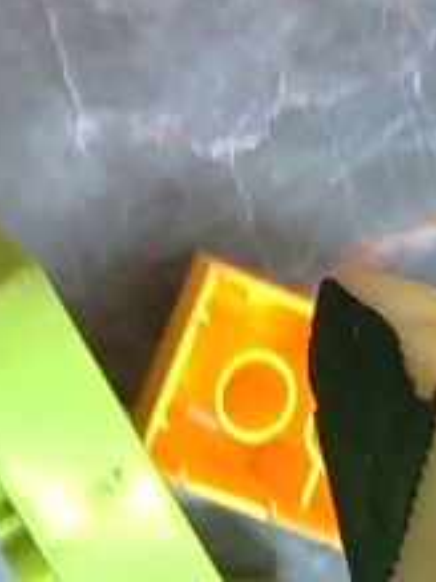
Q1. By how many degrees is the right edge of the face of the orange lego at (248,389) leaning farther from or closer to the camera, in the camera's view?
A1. farther by 30 degrees

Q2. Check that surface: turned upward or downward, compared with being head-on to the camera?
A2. down

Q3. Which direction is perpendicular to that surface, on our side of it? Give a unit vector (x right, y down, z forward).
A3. (0.45, 0.28, -0.85)

